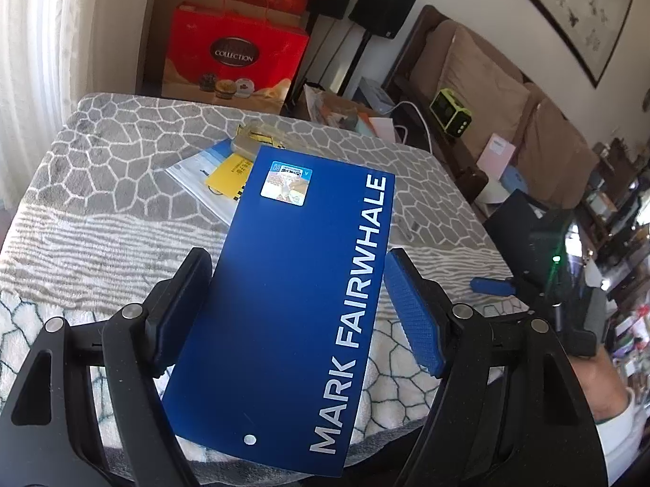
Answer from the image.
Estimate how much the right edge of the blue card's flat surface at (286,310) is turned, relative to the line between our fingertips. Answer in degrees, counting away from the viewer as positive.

3

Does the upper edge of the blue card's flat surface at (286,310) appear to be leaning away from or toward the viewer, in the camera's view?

Away.

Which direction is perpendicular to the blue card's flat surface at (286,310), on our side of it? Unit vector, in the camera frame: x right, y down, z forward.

(0.16, -0.40, -0.90)

